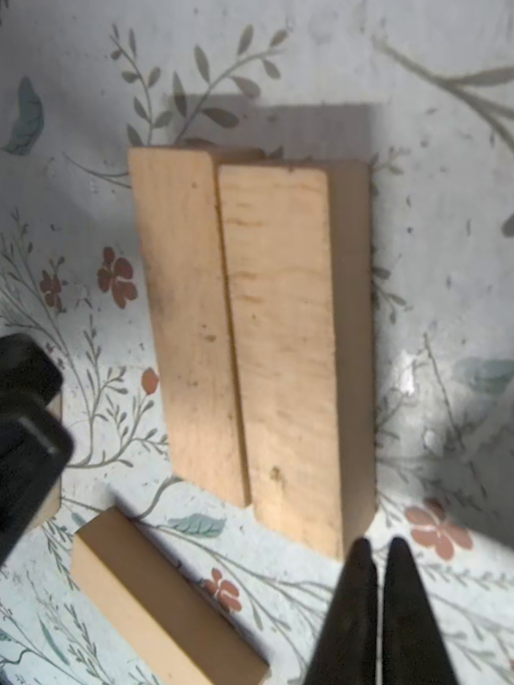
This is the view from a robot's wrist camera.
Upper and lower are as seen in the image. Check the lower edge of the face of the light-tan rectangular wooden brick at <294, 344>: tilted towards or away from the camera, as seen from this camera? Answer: Away from the camera.
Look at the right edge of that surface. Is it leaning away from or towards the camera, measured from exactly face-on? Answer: Towards the camera.
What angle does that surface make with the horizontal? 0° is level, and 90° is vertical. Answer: 1°.
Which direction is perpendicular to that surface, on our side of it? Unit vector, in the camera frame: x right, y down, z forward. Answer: [-0.65, 0.36, -0.67]
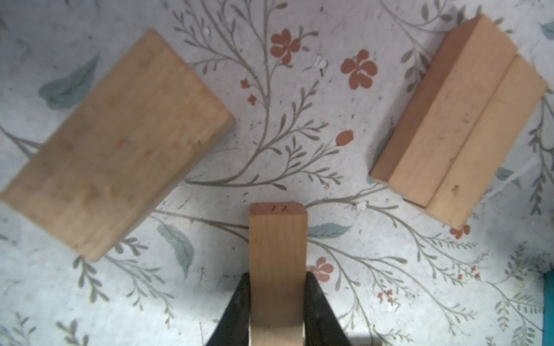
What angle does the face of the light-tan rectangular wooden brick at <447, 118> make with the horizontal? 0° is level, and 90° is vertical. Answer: 1°.
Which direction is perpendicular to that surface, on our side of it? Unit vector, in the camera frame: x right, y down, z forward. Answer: [0.14, 0.18, -0.97]
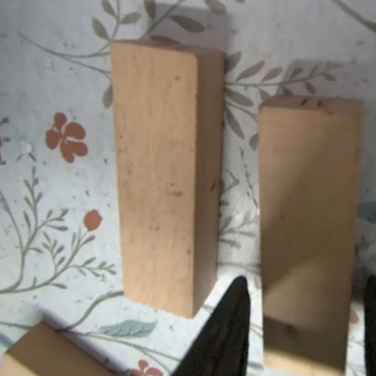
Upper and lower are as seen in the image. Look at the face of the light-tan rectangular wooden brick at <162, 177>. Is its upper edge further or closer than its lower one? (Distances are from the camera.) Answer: Closer.
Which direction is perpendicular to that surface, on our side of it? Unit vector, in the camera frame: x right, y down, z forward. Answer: [-0.53, 0.41, -0.74]
